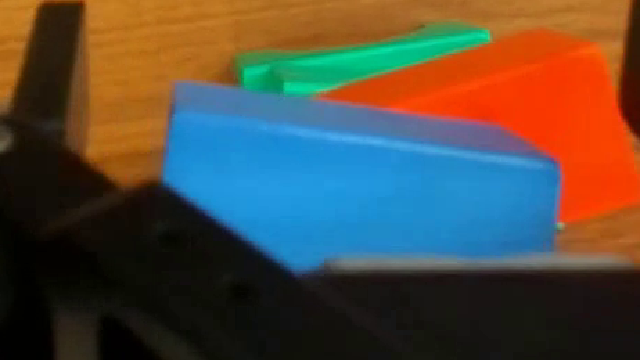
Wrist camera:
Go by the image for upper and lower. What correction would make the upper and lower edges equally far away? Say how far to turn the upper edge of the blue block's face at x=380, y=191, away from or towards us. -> turn it 20° away from us
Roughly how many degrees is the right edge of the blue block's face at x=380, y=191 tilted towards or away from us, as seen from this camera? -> 9° away from us
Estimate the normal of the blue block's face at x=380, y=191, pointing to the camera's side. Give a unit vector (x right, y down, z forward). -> x=0.10, y=0.34, z=-0.94
